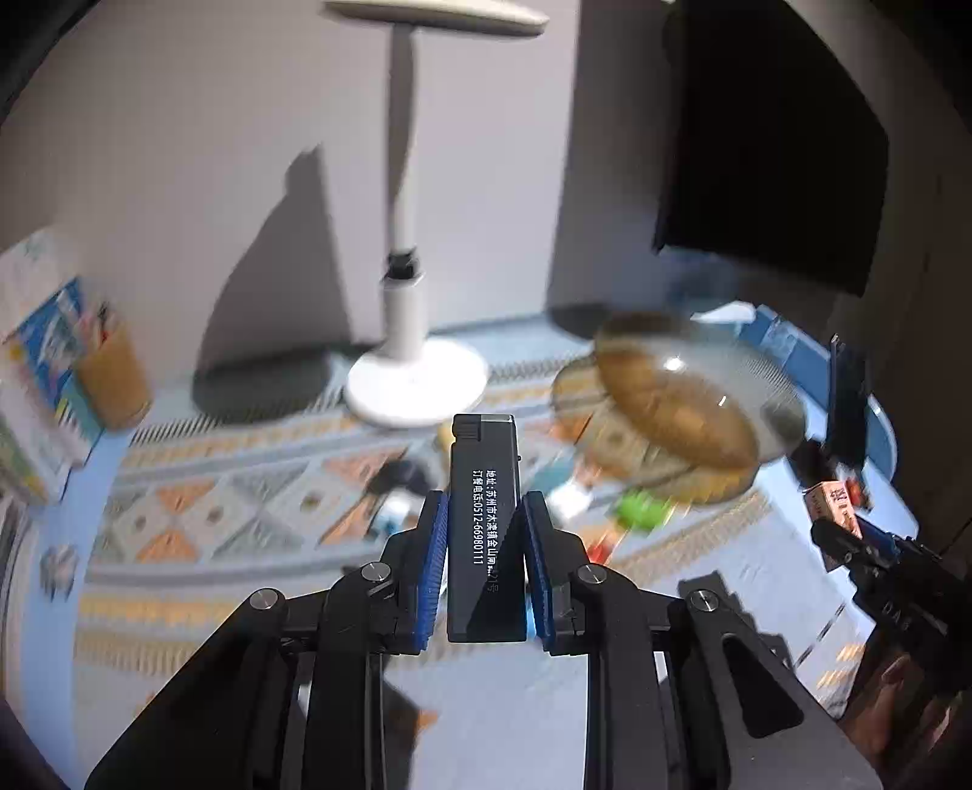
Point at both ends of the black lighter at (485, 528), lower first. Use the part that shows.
(488, 643) and (481, 413)
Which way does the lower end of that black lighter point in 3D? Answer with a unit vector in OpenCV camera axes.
(0.03, 0.82, -0.57)
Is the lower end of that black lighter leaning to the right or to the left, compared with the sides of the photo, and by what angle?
Right by 2°
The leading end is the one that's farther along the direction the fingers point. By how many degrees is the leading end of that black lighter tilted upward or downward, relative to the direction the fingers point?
Up by 41°
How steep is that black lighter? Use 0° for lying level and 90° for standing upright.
17°
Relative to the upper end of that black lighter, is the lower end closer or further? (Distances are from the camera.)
Closer
